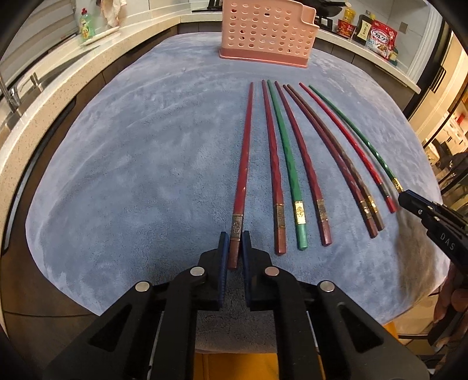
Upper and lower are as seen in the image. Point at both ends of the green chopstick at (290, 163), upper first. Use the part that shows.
(268, 79) and (303, 249)
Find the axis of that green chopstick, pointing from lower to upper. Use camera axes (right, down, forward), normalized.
[0.00, -0.88, 0.47]
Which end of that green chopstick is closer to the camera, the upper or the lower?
Lower
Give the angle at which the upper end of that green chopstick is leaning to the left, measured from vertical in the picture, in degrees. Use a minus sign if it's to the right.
12
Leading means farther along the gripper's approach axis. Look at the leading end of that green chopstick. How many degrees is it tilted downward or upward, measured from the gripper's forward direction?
46 degrees up
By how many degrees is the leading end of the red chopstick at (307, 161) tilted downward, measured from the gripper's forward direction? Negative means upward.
-47
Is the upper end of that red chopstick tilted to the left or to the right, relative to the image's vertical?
Left
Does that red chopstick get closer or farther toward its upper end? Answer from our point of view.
Farther
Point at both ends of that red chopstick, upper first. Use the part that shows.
(275, 81) and (327, 245)
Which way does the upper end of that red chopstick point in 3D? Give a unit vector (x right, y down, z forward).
[-0.04, -0.88, 0.47]
